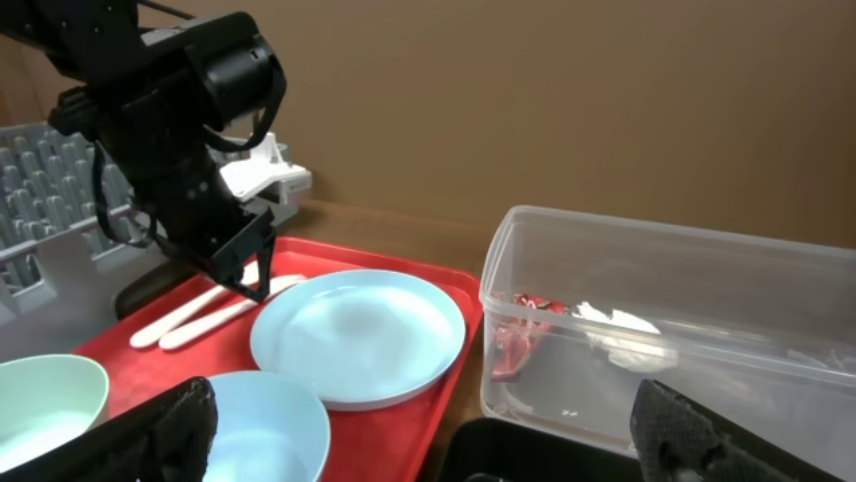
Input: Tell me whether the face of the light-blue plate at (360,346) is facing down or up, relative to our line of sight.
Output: up
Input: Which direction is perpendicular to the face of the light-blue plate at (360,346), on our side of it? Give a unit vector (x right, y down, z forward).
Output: (0.03, -0.89, -0.46)
